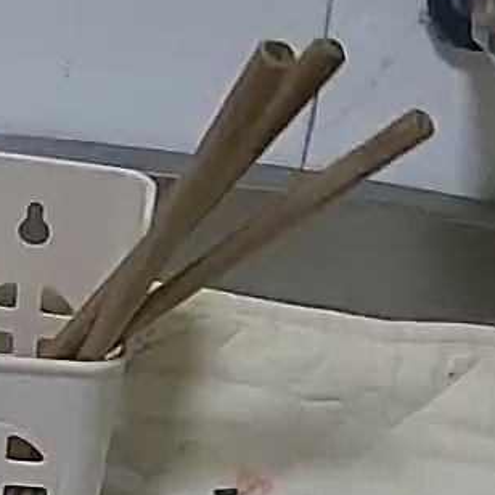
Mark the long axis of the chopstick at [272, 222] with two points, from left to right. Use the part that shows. [116, 331] and [427, 114]
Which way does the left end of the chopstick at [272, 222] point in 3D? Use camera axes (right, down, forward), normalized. (-0.66, 0.46, 0.59)
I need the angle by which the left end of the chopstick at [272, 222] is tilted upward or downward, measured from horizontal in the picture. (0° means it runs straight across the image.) Down by 35 degrees.
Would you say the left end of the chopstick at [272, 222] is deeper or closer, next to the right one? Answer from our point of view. Deeper.
